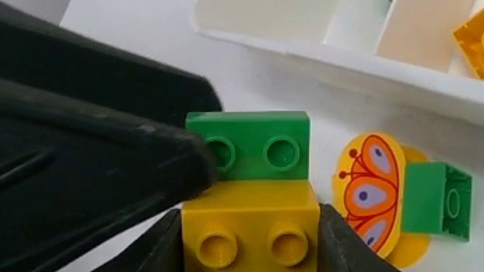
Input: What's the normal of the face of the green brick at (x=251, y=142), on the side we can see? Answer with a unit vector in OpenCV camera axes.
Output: (0.08, 0.16, -0.98)
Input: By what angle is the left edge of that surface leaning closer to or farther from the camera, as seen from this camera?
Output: Closer by 6°
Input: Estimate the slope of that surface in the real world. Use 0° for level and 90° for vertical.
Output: 56°
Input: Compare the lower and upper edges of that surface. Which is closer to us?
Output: Upper
